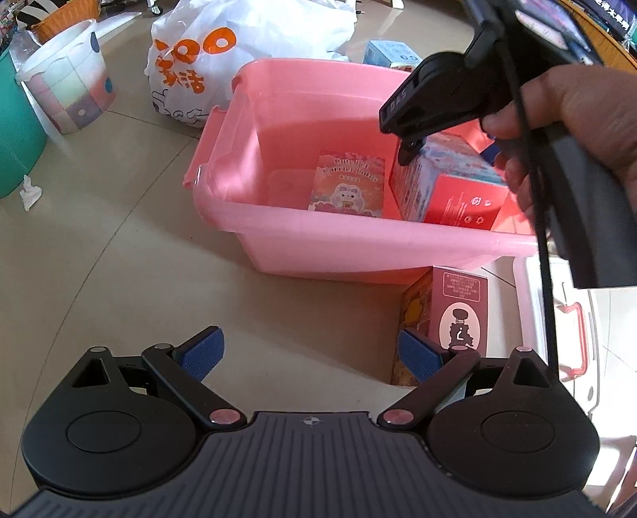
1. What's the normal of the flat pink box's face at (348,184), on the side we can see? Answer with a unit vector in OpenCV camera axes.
(0.07, -0.38, -0.92)
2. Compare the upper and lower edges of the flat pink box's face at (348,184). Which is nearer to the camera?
lower
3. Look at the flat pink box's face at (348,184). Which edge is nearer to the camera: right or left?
left
